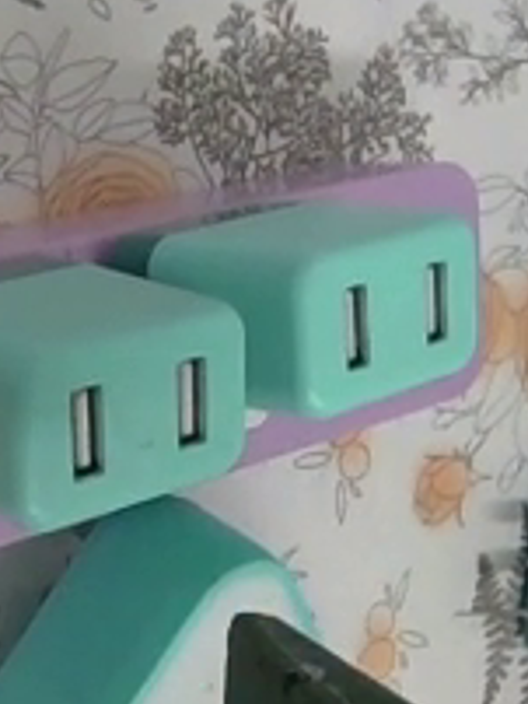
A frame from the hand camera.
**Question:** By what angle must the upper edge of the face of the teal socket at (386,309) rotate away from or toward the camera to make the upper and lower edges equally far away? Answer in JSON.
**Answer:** {"turn": "away", "degrees": 9}

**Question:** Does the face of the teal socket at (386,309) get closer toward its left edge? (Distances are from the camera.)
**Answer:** Yes.

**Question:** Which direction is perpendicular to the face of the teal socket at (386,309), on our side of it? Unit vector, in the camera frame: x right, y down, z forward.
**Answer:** [0.71, 0.12, -0.70]

